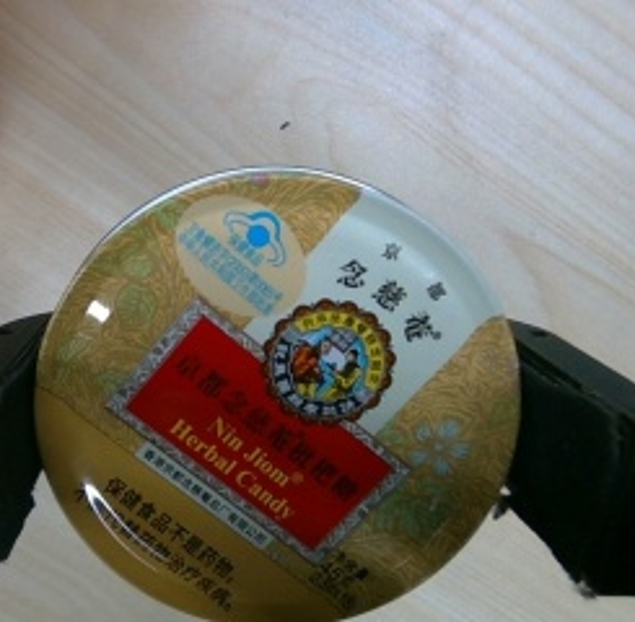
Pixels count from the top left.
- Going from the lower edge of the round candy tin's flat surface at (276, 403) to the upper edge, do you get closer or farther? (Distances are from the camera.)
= Closer
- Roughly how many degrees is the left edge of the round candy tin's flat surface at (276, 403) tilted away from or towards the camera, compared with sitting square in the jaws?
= 2° away
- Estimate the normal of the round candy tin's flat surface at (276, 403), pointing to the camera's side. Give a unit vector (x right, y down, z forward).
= [0.15, 0.18, -0.97]
